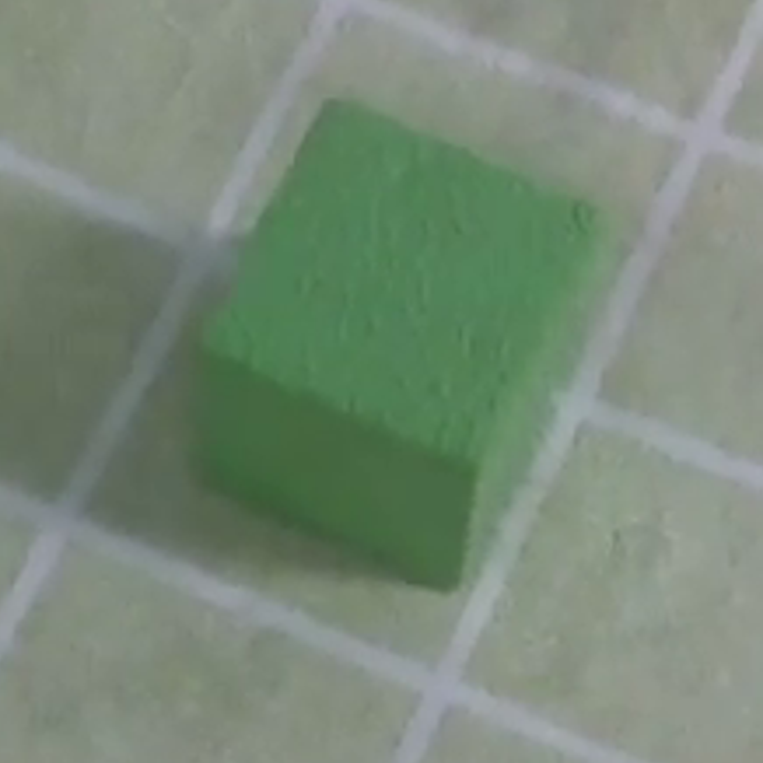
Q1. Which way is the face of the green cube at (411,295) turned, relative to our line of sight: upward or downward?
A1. Up

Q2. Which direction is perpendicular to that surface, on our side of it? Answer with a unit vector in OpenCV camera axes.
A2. x=0.06, y=-0.43, z=-0.90

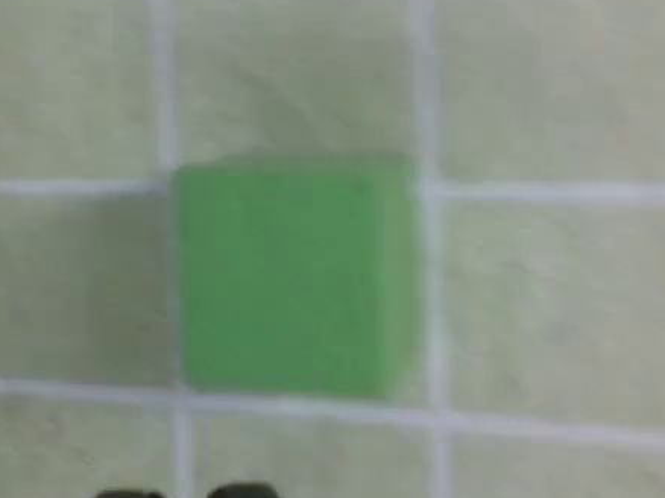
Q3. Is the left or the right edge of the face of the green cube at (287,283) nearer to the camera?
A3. The right edge

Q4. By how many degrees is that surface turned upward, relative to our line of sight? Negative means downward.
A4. -5

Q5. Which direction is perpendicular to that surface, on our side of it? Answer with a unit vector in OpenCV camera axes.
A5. x=-0.20, y=0.06, z=-0.98

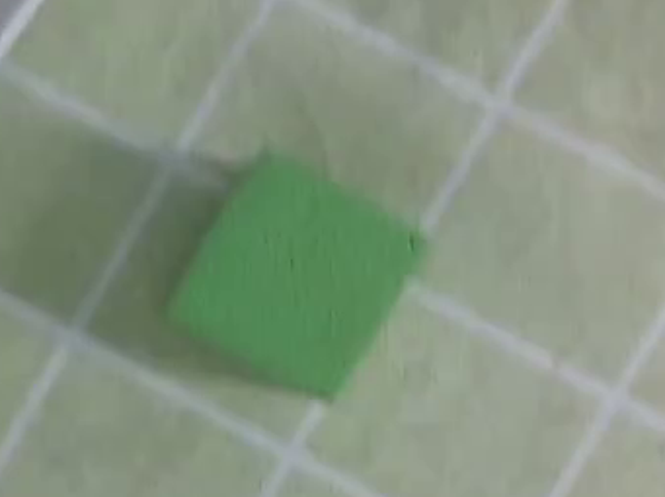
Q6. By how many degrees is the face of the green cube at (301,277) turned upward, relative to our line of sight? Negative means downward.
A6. 5

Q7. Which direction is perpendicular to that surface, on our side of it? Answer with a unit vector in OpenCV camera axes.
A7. x=0.18, y=-0.09, z=-0.98

